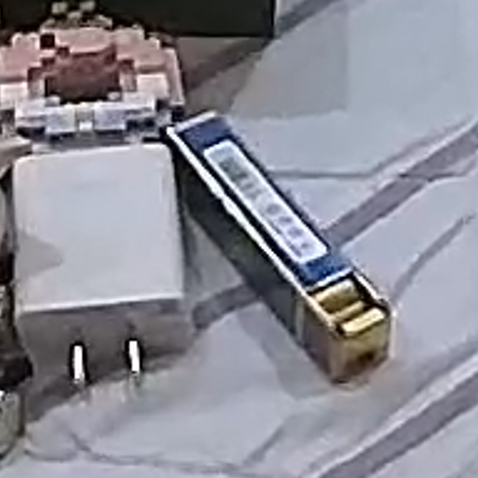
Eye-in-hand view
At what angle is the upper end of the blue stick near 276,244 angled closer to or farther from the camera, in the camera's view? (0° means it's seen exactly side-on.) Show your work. Ends: upper 180,118; lower 373,367
Axis, lower to upper (right, down, forward): (-0.50, -0.70, 0.51)
Result: 30° farther
